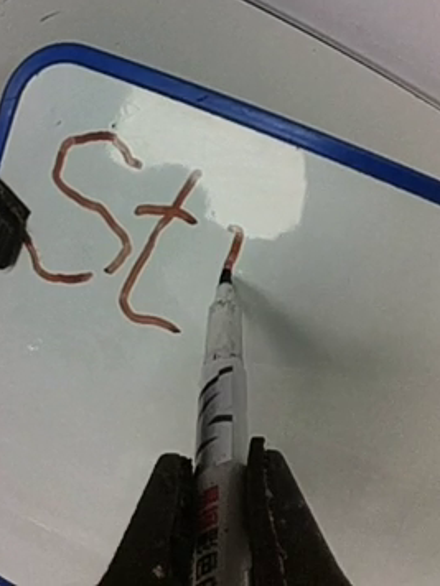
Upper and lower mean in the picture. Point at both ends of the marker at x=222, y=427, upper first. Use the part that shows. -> x=226, y=269 and x=217, y=585
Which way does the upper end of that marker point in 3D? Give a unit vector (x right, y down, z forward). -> (0.02, -0.51, 0.86)
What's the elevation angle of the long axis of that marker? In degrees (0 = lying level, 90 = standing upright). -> 24 degrees
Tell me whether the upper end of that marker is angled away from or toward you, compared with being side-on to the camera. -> away
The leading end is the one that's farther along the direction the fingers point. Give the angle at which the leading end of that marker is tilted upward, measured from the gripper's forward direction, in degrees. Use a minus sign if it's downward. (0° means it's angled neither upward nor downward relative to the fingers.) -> -6
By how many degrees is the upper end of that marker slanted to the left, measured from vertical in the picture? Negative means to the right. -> -2
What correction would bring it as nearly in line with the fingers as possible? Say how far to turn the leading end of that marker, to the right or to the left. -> turn it 2 degrees left
